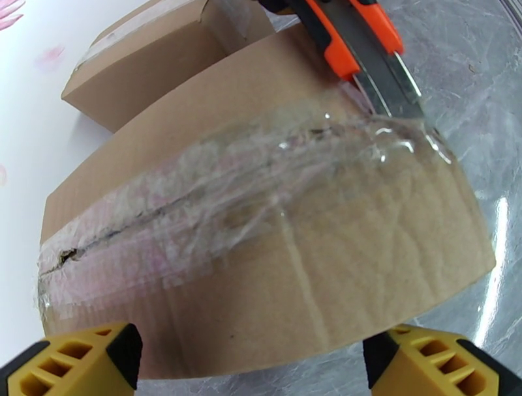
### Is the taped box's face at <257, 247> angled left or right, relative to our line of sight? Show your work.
Normal (right, down, forward): x=-0.39, y=-0.35, z=-0.85
Result: Left.

